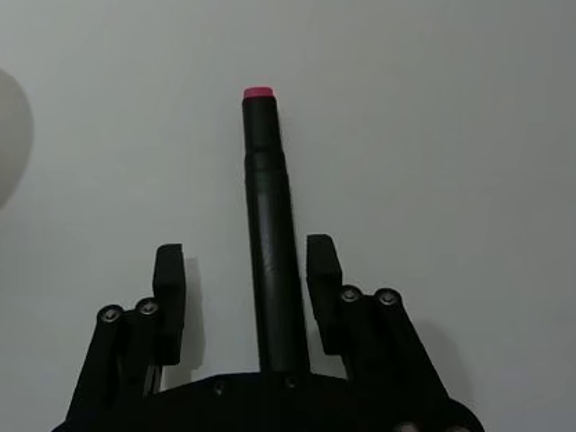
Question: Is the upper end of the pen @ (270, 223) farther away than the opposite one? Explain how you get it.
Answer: Ends: upper (257, 87); lower (285, 374)
Axis, lower to upper (right, down, forward): [-0.10, -0.94, 0.32]
Result: Yes.

